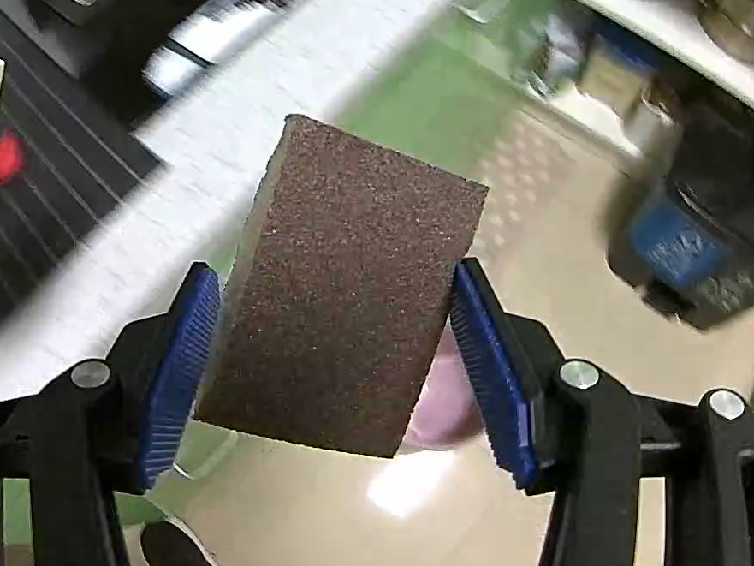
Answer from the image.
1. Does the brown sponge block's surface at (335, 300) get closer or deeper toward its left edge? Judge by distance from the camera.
closer
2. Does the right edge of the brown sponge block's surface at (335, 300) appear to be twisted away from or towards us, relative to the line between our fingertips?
away from us
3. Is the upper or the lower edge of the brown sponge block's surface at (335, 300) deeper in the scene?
the lower edge
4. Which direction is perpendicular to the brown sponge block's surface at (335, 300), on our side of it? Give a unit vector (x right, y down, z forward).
[0.32, 0.21, -0.93]
